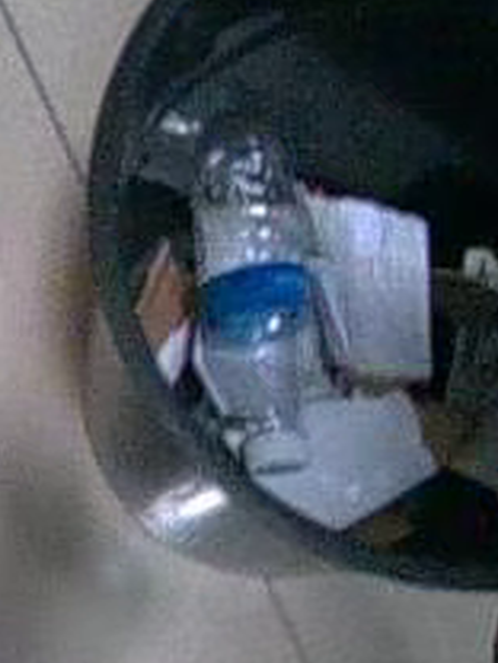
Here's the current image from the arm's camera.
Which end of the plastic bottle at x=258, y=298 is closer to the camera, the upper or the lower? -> The lower end.
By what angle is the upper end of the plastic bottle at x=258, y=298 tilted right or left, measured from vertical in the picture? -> 5 degrees left.
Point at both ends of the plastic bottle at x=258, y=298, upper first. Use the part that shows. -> x=242, y=116 and x=273, y=473
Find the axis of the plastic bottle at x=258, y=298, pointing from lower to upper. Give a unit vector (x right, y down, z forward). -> (-0.10, -0.98, 0.16)
